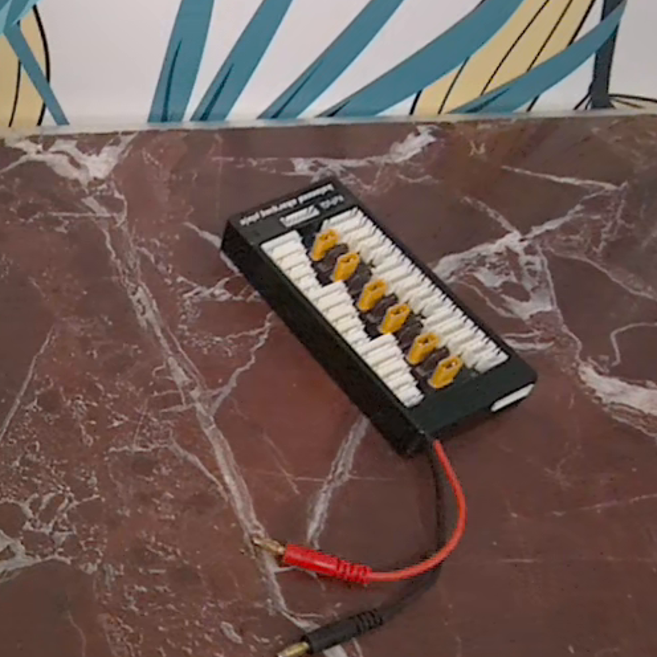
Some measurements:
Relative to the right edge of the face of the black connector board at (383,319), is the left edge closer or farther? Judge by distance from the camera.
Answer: closer
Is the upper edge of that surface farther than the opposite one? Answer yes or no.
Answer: yes
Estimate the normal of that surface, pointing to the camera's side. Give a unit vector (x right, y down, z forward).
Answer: (0.27, -0.67, -0.69)
